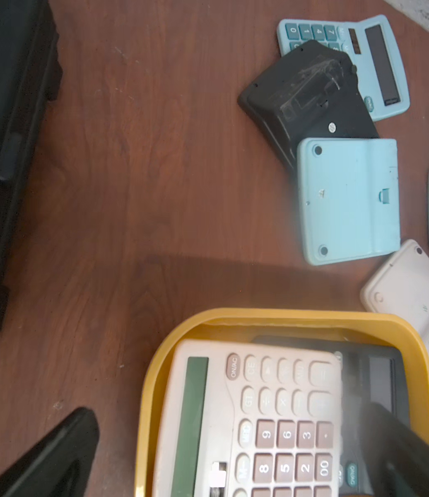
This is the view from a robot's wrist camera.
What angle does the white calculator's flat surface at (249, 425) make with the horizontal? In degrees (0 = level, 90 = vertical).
2°
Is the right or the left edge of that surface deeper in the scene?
right
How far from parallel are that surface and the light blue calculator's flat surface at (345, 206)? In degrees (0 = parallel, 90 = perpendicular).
14°
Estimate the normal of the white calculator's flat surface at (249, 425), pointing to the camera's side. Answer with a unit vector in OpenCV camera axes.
[0.31, -0.21, -0.93]
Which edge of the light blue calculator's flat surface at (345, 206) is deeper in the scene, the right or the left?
right
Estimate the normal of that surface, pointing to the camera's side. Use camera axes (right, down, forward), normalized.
[0.19, -0.01, -0.98]
